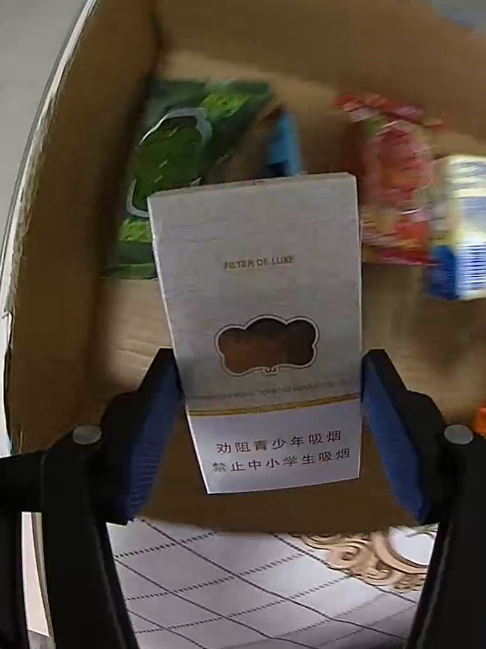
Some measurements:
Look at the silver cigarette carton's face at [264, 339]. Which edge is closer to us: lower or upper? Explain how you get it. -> Normal (right, down, forward): [-0.01, 0.39, -0.92]
Result: The upper edge
